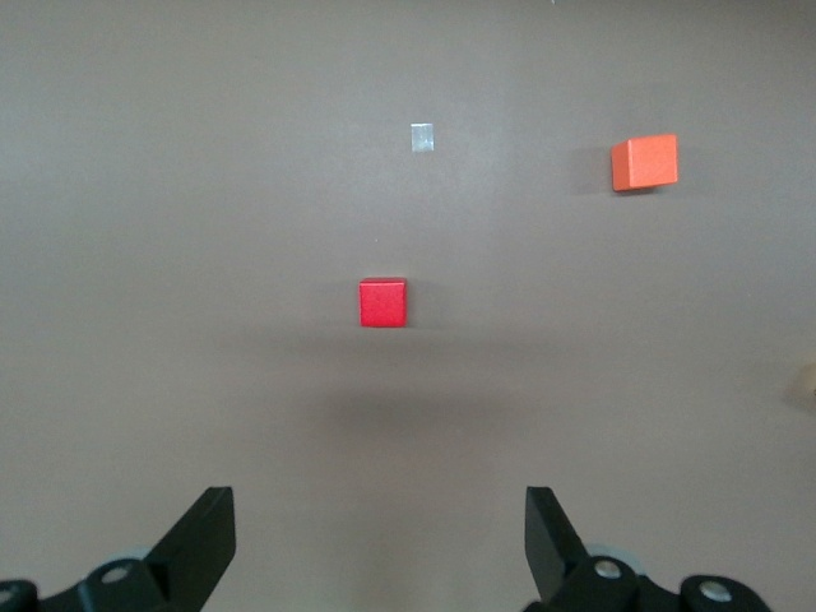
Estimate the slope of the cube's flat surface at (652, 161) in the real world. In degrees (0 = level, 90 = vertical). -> 2°
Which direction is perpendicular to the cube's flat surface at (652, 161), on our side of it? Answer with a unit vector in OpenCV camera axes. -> x=-0.07, y=0.18, z=-0.98
